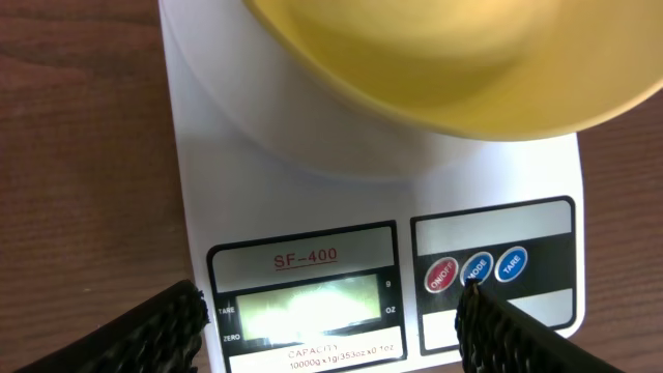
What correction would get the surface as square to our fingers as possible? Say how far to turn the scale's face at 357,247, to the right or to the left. Turn it to the left by 8 degrees
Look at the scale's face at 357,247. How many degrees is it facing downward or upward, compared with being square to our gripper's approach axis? Upward by 21 degrees
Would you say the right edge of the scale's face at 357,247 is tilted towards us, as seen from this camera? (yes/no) No
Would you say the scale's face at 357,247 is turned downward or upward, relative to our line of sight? Downward
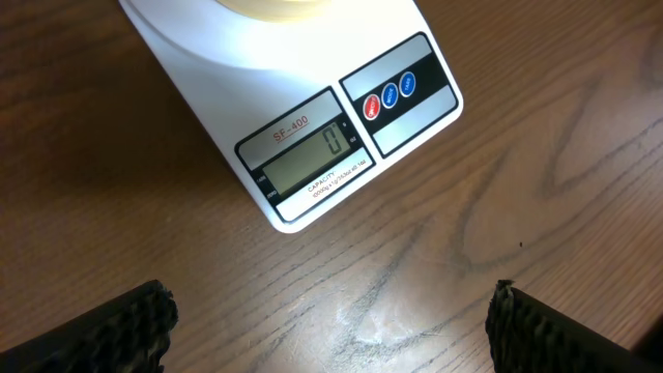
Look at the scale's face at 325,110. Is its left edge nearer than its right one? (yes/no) Yes
